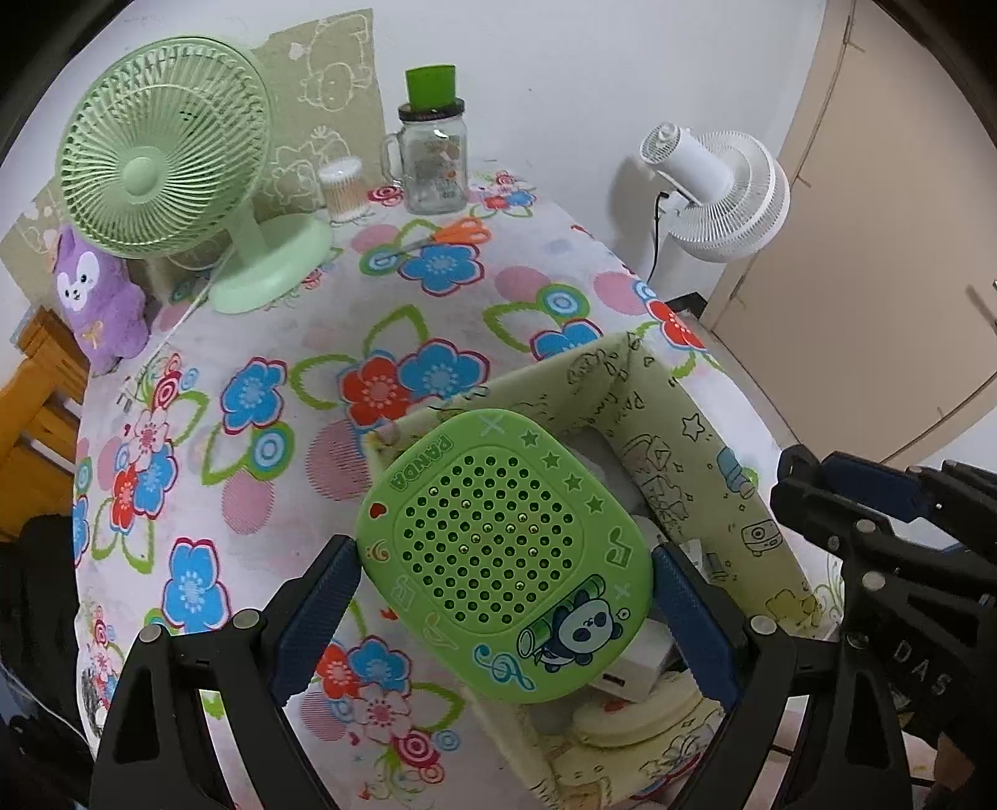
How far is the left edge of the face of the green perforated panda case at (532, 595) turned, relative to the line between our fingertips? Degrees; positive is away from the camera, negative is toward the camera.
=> 1
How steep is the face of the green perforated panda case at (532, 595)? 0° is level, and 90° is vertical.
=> 8°
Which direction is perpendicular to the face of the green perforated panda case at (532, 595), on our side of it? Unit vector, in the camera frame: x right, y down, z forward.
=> (-0.02, -0.38, -0.92)
